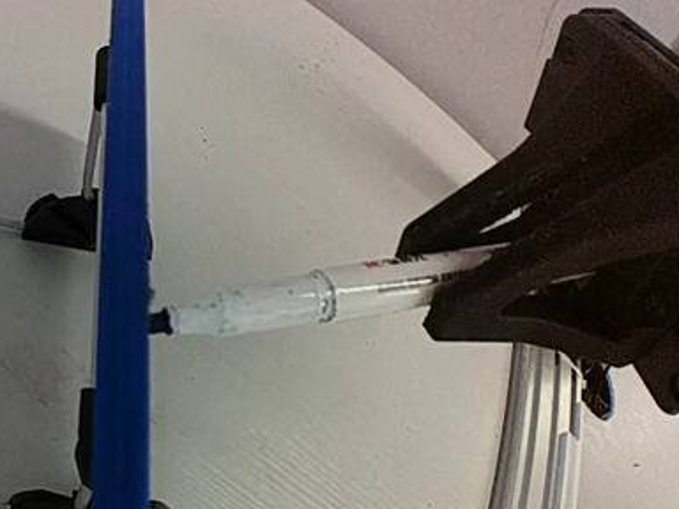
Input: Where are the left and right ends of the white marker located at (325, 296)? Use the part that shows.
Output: (152, 331) and (498, 262)
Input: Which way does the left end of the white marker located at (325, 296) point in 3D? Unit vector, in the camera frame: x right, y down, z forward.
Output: (-0.83, 0.15, -0.53)
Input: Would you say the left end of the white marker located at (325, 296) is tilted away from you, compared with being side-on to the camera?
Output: No.
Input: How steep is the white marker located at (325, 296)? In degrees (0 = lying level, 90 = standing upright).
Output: 14°.
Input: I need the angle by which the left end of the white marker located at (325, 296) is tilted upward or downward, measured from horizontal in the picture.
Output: Down by 11°.
